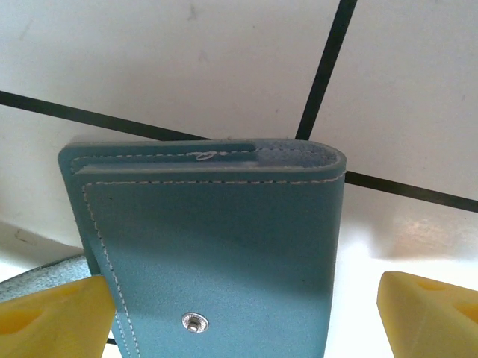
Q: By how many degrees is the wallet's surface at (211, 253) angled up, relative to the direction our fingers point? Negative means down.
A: 0
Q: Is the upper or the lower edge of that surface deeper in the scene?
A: Lower.
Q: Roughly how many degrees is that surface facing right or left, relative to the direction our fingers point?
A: 4 degrees left.
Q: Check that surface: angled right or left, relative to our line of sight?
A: Left.
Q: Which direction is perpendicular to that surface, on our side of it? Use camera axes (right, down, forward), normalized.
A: (-0.07, 0.44, -0.89)
